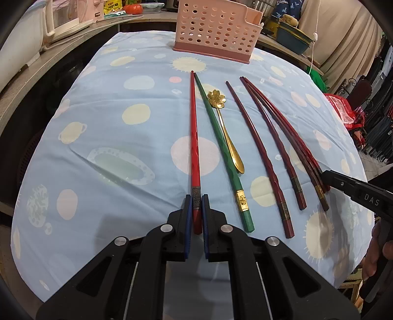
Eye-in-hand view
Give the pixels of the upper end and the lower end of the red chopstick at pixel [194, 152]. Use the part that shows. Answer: [191, 71] and [197, 234]
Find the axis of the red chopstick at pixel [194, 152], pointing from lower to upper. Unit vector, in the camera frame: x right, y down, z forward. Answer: (-0.04, -0.87, 0.49)
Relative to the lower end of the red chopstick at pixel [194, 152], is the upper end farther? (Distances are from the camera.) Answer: yes
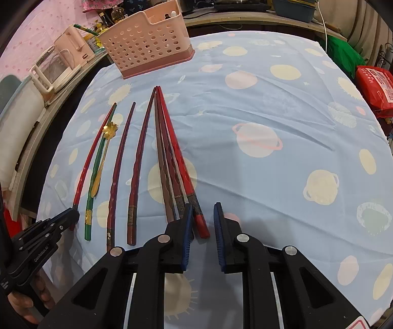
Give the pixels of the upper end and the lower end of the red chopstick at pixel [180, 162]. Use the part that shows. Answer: [158, 86] and [207, 238]
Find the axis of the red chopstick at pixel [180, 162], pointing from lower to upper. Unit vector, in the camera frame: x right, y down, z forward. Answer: (-0.31, -0.79, 0.53)
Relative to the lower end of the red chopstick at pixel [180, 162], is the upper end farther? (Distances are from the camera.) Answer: yes
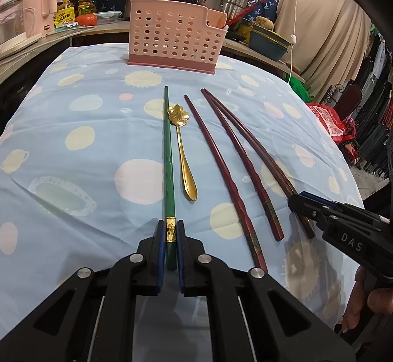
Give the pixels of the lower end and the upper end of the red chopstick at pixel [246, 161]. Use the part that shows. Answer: [280, 240] and [201, 89]
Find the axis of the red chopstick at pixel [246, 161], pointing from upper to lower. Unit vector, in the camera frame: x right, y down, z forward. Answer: (0.28, 0.84, -0.46)
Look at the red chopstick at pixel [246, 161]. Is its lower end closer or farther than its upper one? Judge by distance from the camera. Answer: closer
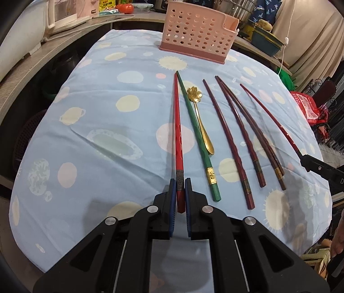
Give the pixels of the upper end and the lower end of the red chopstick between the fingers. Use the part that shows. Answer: [175, 72] and [182, 213]
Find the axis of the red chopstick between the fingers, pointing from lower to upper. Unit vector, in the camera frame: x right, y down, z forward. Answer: (-0.01, -0.80, 0.60)
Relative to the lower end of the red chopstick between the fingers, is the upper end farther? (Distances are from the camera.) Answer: yes
